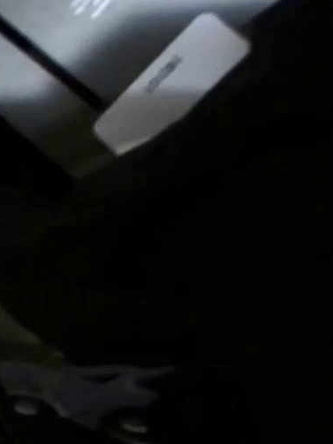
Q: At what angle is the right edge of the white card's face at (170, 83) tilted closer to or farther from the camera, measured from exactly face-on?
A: 3° farther
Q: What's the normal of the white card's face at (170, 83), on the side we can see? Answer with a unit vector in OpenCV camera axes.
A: x=0.06, y=0.17, z=-0.98
